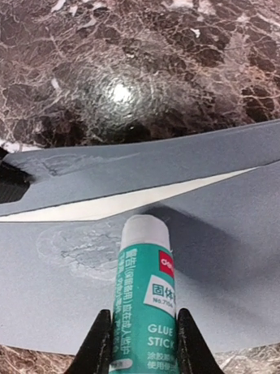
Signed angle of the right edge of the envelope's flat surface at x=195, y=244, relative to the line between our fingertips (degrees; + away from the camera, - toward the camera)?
-15

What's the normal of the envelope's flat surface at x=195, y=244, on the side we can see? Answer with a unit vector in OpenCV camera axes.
(-0.27, 0.06, -0.96)

